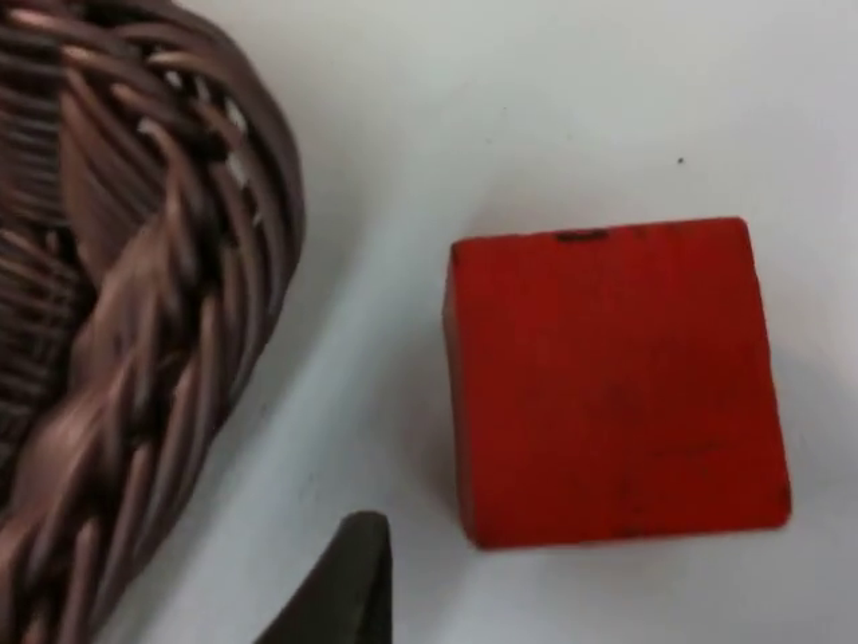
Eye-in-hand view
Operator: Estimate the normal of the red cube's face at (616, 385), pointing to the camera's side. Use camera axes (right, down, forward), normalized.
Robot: [0.00, -0.21, -0.98]
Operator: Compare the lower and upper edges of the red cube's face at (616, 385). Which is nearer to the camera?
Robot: The lower edge
